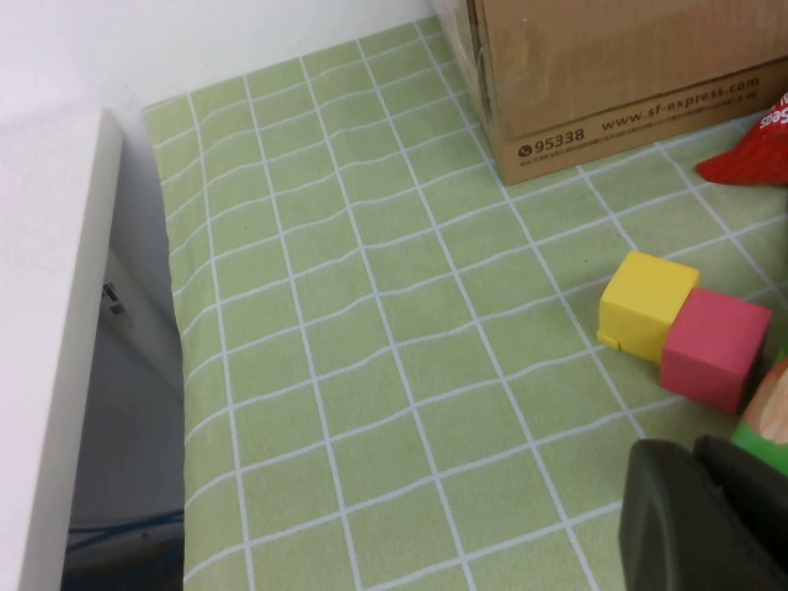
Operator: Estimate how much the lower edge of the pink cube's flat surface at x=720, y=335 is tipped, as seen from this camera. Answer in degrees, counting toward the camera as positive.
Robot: 33
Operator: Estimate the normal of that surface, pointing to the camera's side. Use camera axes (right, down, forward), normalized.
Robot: x=-0.23, y=-0.59, z=-0.77
